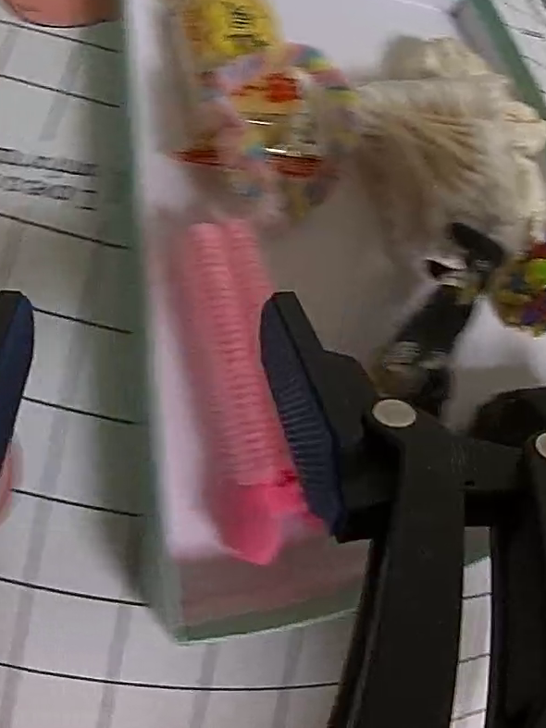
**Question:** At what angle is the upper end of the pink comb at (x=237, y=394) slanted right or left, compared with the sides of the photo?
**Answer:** 9° left

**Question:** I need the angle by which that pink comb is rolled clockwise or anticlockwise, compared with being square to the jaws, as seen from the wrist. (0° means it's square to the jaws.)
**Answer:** 9° anticlockwise

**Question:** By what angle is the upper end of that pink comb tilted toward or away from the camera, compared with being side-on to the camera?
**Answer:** 2° away from the camera

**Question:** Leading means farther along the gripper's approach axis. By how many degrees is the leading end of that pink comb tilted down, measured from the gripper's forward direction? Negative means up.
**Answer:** -48

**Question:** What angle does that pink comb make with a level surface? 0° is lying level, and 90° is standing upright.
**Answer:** 3°

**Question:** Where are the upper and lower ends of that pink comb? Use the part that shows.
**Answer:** (x=209, y=222) and (x=261, y=564)

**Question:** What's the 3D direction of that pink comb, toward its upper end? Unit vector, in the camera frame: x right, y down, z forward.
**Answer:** [-0.18, -0.98, 0.08]

